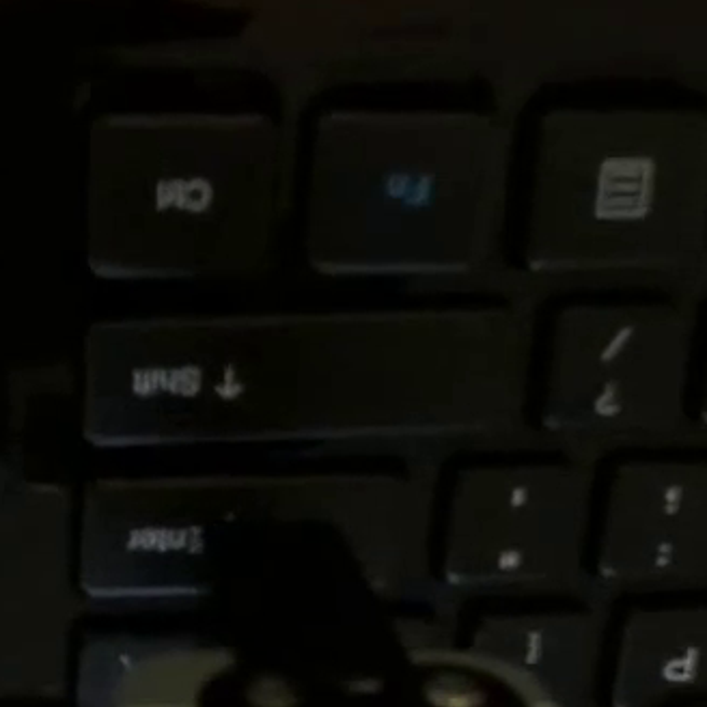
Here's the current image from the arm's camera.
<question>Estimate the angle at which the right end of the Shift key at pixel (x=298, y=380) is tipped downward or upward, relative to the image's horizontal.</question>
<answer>Up by 1°.</answer>
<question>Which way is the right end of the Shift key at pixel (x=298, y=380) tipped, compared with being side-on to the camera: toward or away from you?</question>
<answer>Away.</answer>
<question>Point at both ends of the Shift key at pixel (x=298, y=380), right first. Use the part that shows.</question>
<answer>(x=523, y=375) and (x=85, y=385)</answer>
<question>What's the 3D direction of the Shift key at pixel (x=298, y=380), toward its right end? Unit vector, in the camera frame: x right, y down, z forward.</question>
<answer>[0.95, -0.01, 0.30]</answer>
